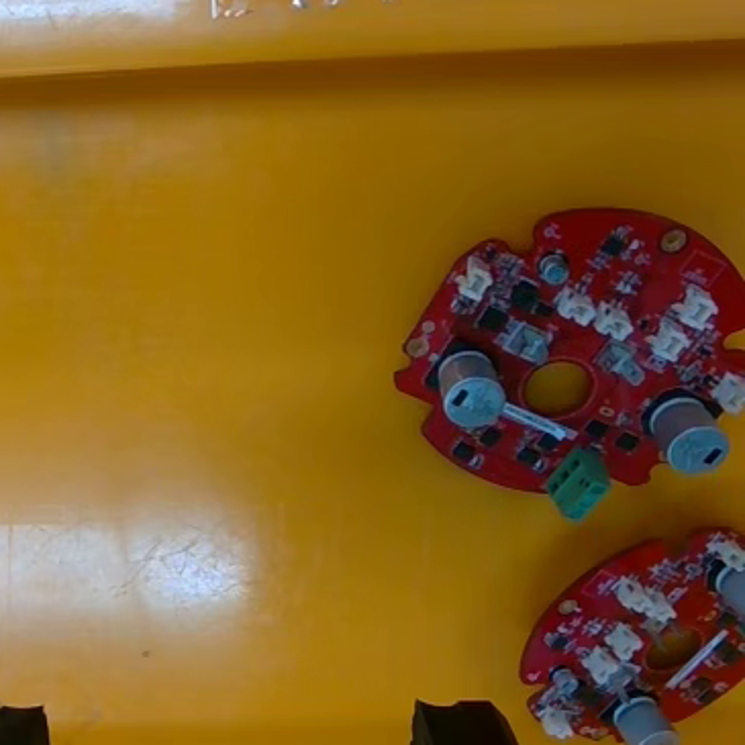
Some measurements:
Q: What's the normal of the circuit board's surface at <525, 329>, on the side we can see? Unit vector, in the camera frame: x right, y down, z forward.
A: [0.06, 0.55, -0.83]
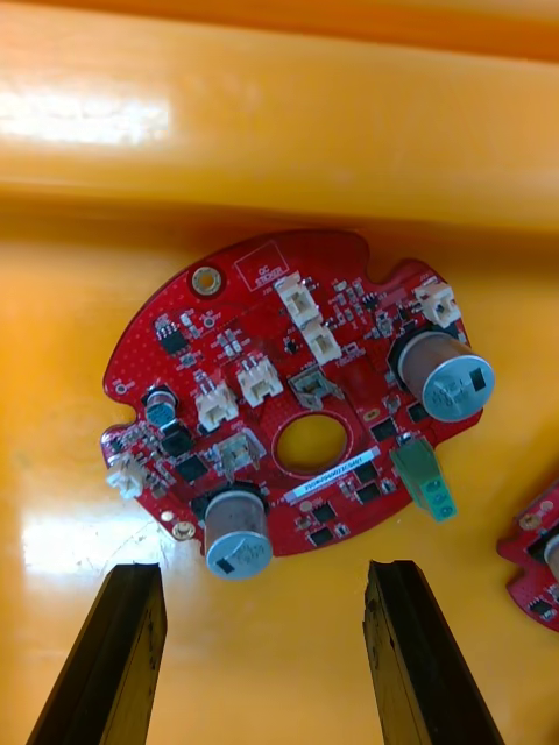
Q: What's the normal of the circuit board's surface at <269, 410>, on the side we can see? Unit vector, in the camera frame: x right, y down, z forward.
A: [0.15, 0.44, -0.89]
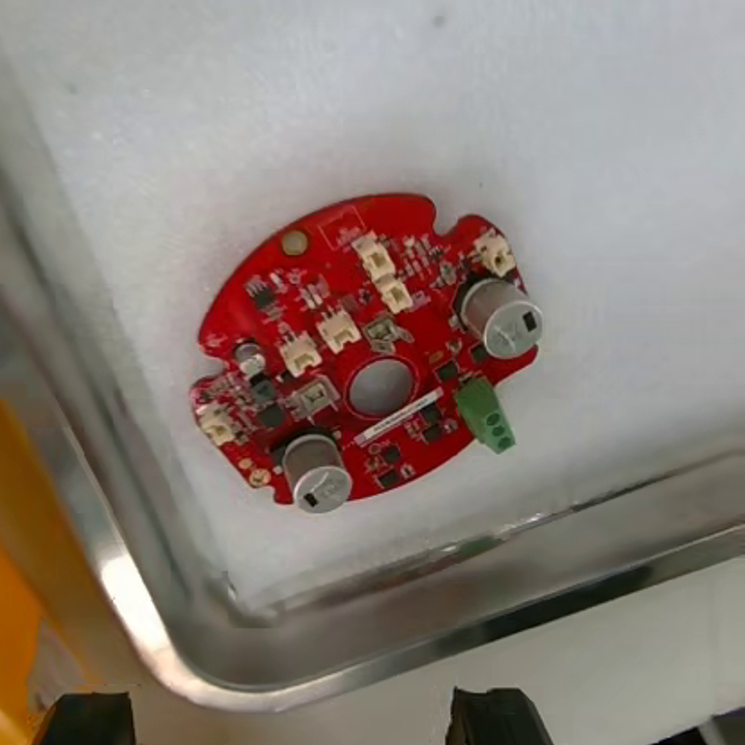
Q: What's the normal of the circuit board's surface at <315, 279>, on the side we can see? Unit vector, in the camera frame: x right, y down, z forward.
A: [0.33, 0.51, -0.79]
